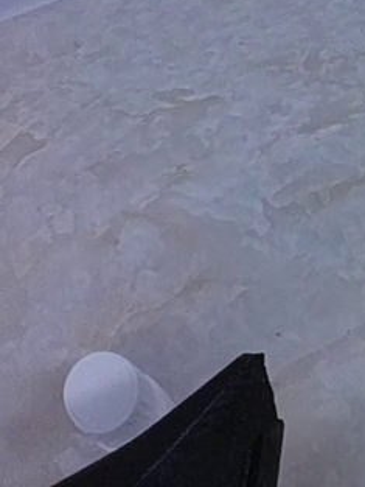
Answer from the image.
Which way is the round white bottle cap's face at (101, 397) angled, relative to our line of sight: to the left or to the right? To the left
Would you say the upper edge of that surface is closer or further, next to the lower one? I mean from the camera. Further
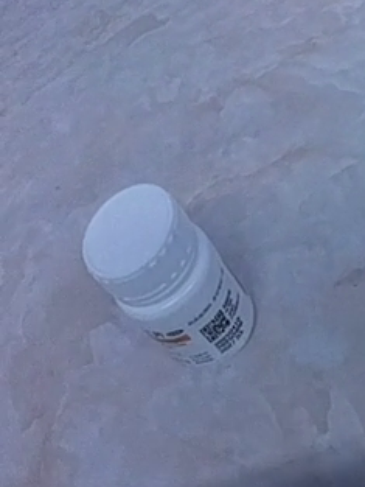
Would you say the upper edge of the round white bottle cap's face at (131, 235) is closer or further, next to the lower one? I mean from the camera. Further
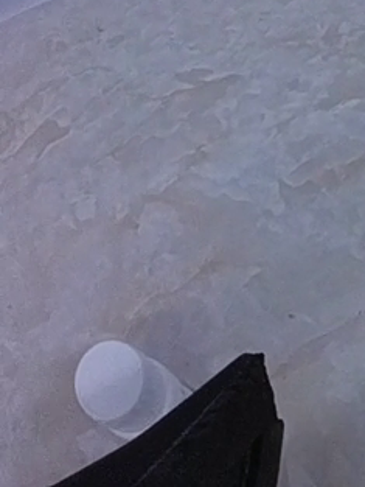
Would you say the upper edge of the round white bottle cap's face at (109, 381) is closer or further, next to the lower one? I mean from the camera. Further
